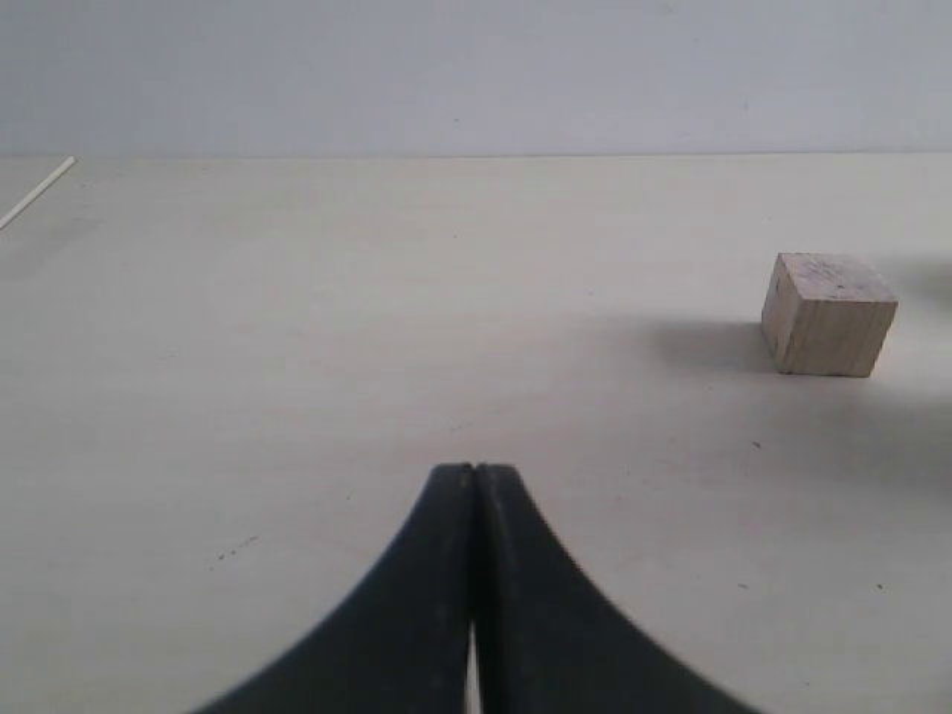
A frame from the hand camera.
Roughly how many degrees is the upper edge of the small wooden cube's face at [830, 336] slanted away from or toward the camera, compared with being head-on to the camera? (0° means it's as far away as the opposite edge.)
Toward the camera by 40 degrees.
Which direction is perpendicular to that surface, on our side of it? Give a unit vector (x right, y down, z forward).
x=-0.09, y=0.65, z=-0.76
